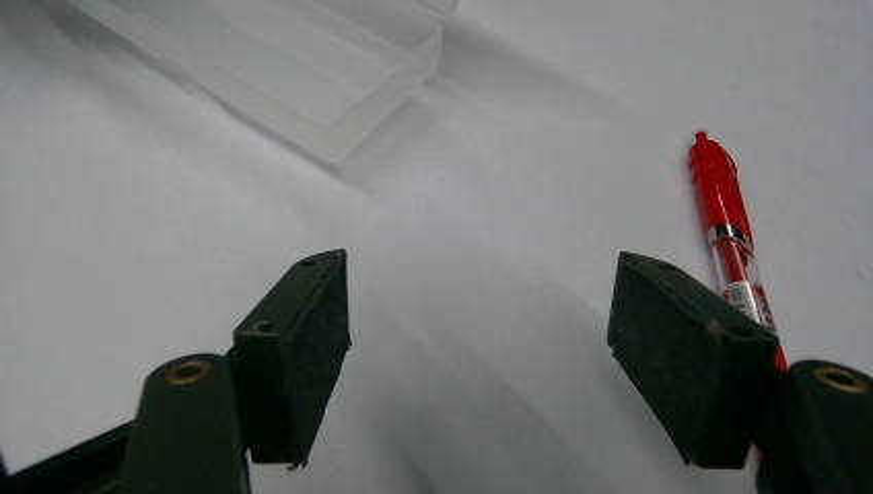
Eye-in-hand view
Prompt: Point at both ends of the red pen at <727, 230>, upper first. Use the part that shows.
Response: <701, 131> and <753, 332>

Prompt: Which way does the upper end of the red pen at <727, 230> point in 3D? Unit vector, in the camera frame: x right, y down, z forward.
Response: x=0.17, y=-0.80, z=0.58

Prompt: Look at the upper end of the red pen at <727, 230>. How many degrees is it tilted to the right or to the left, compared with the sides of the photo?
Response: 15 degrees left

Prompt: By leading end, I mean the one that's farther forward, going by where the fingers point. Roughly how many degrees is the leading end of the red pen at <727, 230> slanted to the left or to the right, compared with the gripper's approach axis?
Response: 12 degrees right

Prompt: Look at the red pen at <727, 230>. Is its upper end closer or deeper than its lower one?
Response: deeper

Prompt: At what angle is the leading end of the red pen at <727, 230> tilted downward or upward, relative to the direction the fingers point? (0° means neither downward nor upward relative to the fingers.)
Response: 36 degrees up

